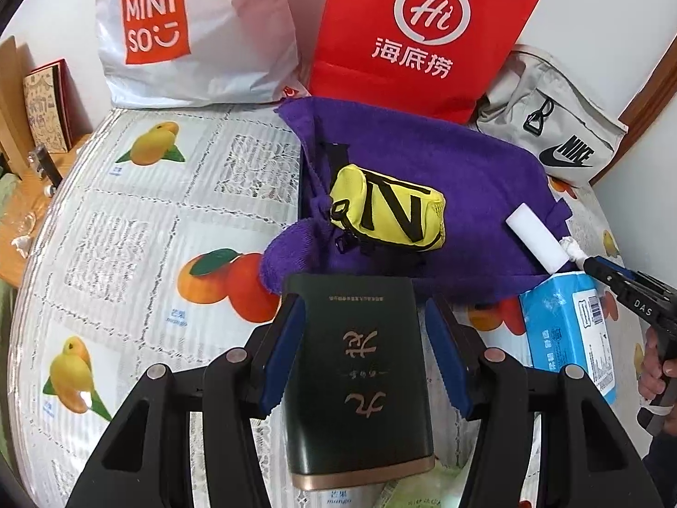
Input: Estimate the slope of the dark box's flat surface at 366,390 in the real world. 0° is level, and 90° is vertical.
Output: 0 degrees
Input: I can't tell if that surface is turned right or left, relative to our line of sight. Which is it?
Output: right
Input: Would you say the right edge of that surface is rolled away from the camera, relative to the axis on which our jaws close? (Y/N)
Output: Y
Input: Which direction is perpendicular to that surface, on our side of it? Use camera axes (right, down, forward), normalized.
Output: (0.20, -0.43, -0.88)
